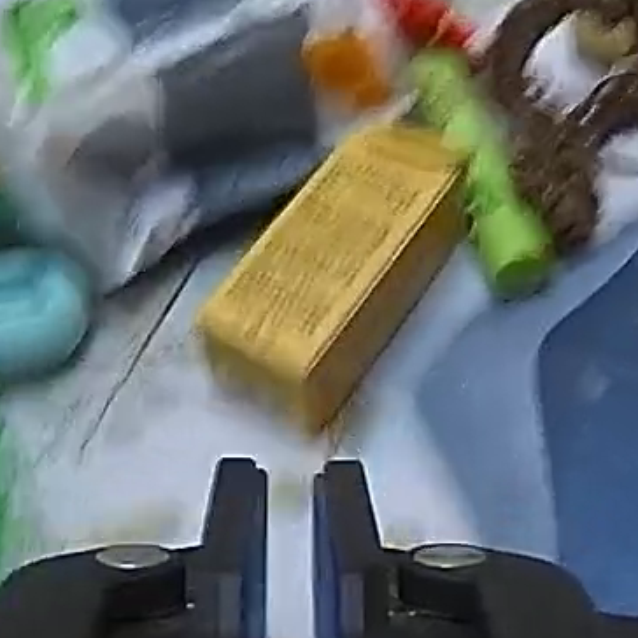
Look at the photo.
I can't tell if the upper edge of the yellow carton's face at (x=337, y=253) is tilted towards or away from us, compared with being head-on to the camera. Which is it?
away from us

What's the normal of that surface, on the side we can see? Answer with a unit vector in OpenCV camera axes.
[-0.05, -0.57, -0.82]

